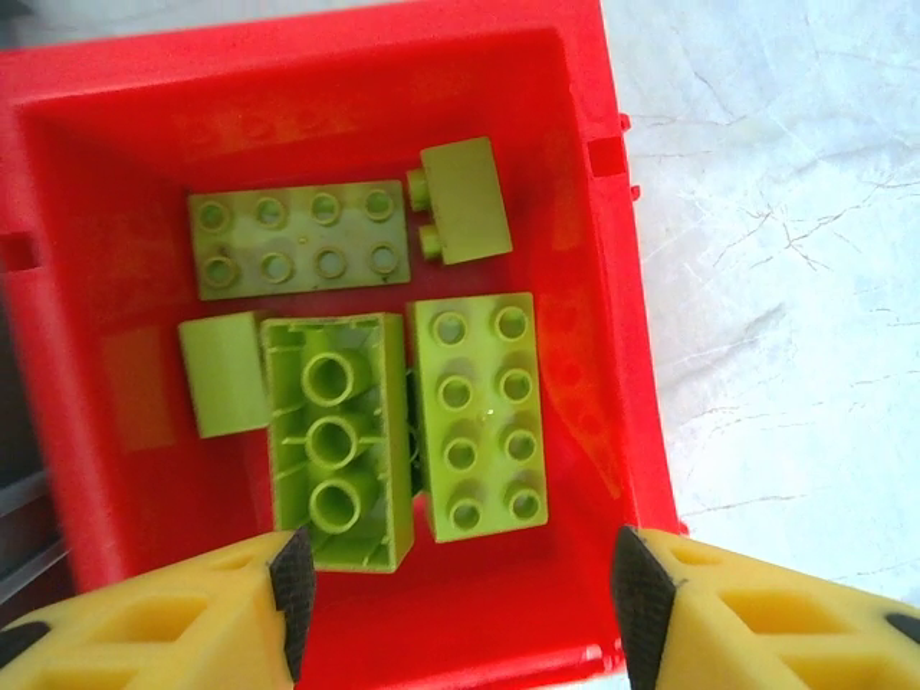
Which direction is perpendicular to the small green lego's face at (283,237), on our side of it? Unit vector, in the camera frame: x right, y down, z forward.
(0.12, 0.13, -0.98)
